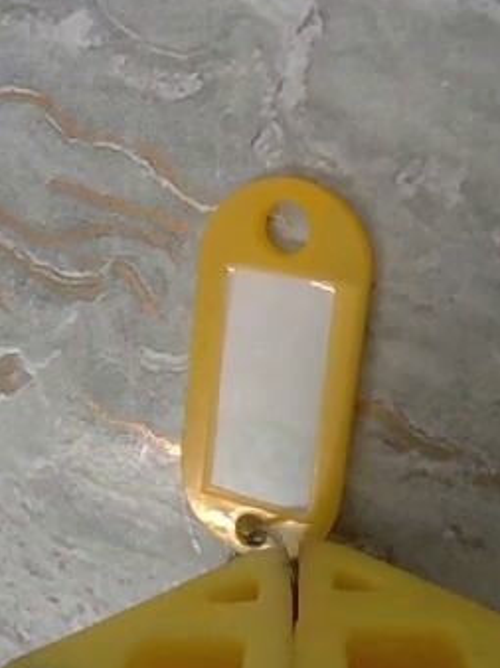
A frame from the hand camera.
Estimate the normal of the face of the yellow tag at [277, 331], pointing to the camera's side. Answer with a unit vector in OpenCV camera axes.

(-0.43, 0.20, -0.88)

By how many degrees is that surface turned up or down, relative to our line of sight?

Down by 13 deg.

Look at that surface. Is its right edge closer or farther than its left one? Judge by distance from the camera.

Closer.

